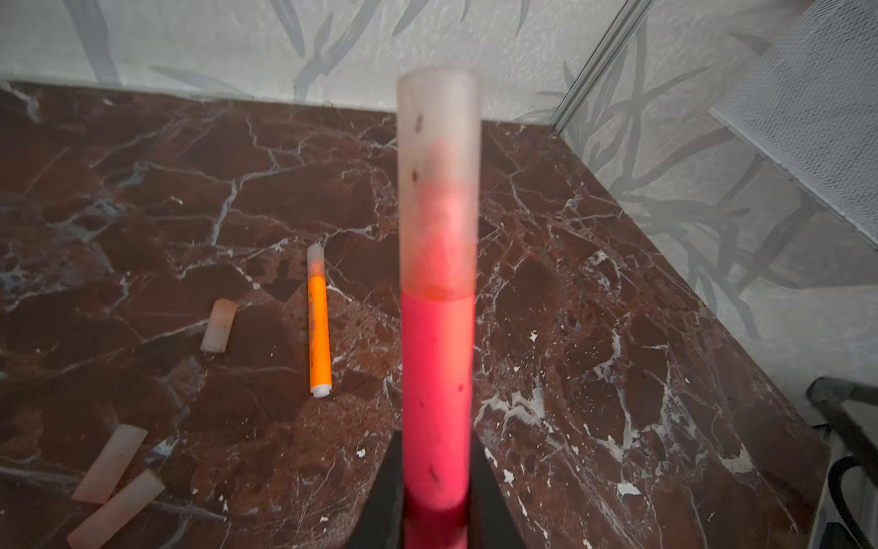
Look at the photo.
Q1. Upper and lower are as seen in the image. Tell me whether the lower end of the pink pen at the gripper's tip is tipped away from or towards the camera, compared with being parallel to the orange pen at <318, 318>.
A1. Away from the camera

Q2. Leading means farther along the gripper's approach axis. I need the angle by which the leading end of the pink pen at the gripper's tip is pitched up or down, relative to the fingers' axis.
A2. Up by 75 deg

